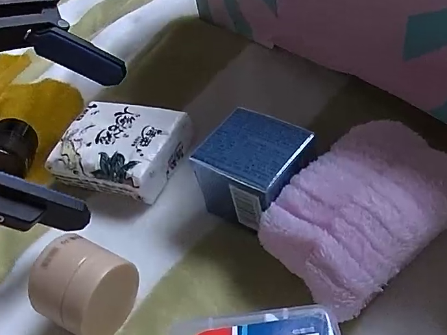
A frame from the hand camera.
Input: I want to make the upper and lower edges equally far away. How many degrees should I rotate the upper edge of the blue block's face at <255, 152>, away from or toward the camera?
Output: turn it toward the camera by 43°
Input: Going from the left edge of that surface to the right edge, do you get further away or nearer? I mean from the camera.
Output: nearer
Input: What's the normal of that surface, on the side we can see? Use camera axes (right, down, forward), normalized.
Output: x=-0.20, y=-0.64, z=-0.74
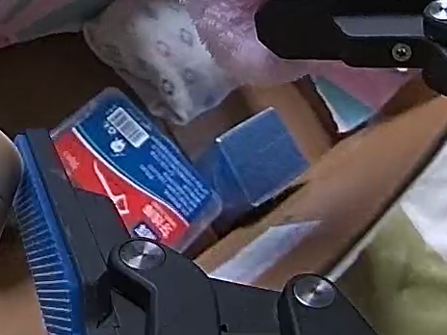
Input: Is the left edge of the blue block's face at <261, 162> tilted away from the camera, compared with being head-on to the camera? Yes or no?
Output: no
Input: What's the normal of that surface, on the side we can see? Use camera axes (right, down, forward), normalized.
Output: x=0.42, y=-0.33, z=-0.85
